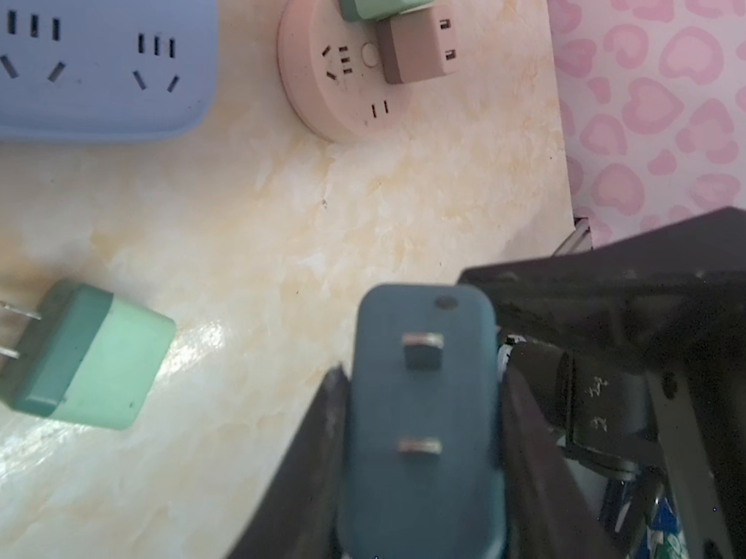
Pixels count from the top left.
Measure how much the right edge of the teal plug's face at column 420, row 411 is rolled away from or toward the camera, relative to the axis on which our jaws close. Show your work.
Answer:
Normal (right, down, forward): x=-0.10, y=-0.37, z=-0.93
Line between the fingertips: x=1.00, y=0.01, z=-0.08
Result: 1 degree toward the camera
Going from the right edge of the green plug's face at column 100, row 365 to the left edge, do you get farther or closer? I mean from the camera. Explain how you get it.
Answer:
Normal (right, down, forward): x=0.77, y=0.13, z=-0.62
Result: Closer
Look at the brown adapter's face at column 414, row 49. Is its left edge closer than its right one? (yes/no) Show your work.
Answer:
Normal (right, down, forward): x=-0.60, y=0.47, z=-0.64
Result: No
